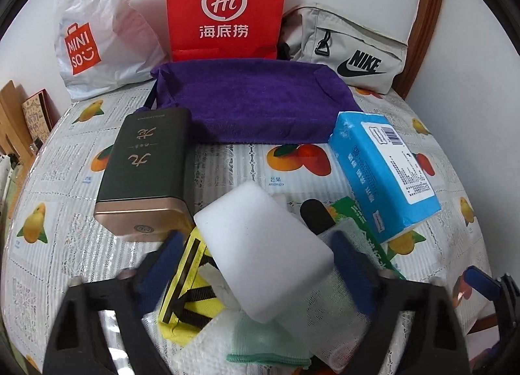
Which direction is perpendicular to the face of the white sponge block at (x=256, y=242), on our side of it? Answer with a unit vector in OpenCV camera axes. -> x=-0.27, y=-0.69, z=-0.67
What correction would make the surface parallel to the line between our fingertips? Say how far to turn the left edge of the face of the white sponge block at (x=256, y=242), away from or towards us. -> turn it towards us by 17 deg
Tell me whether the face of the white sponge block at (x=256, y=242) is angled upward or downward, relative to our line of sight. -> upward
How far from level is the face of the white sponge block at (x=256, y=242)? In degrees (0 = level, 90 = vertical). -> 26 deg
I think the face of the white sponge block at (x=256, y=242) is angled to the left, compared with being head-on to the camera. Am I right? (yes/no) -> yes
